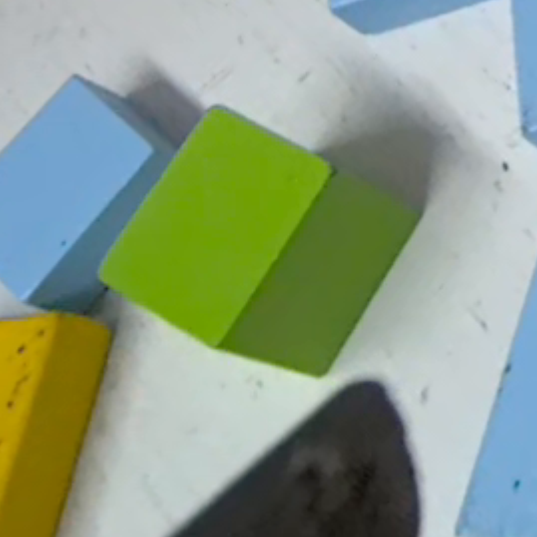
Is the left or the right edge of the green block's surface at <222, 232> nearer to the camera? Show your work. Normal (right, down, forward): (-0.47, -0.31, -0.82)
Result: right
